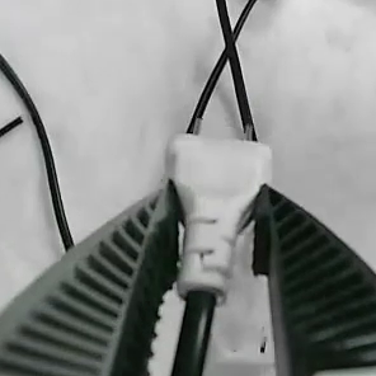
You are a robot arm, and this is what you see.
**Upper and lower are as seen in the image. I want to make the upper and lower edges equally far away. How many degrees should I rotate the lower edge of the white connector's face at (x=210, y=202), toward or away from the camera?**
turn it away from the camera by 27°

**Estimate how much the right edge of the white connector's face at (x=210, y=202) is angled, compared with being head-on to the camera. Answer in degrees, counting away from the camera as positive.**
3

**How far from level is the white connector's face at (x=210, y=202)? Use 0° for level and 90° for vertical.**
23°

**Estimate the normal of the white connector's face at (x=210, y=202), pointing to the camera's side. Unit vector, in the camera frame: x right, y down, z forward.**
x=0.02, y=-0.48, z=-0.88

